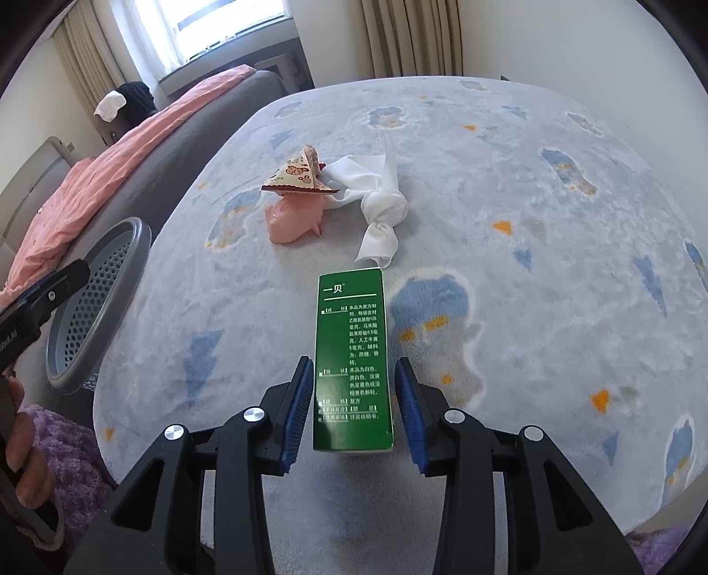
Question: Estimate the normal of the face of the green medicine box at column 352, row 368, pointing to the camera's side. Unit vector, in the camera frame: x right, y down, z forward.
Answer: [-0.18, -0.50, -0.84]

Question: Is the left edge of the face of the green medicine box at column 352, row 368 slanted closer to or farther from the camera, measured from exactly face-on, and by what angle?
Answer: Farther from the camera by 11°.

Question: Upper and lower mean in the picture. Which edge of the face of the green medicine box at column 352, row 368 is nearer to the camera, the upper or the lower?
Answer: The lower edge.

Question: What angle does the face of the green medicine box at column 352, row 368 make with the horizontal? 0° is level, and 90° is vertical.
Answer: 3°.

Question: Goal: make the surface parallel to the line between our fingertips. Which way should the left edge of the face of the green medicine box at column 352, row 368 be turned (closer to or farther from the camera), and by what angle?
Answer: Turn it closer to the camera by 10°.

